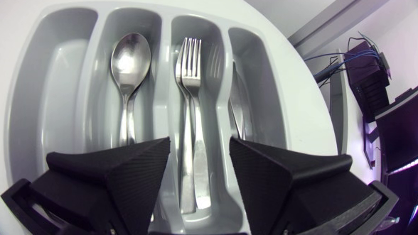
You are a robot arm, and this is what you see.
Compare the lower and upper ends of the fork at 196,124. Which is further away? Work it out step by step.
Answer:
Ends: upper 189,39; lower 205,208
Axis, lower to upper (right, down, forward): (-0.10, -0.98, 0.14)
Result: upper
